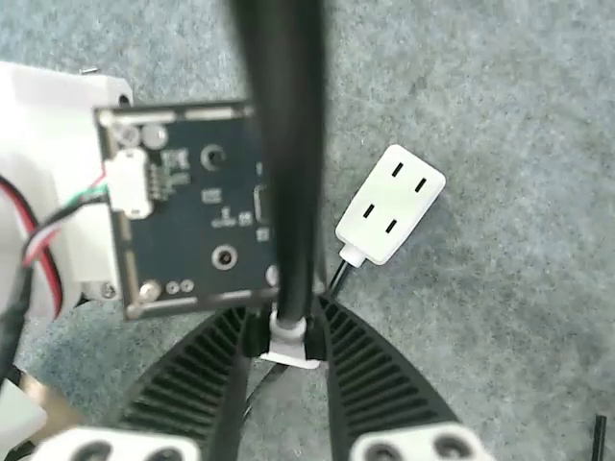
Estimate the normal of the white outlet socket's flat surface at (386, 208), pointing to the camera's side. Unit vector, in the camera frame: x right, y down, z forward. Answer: (-0.09, -0.04, -1.00)
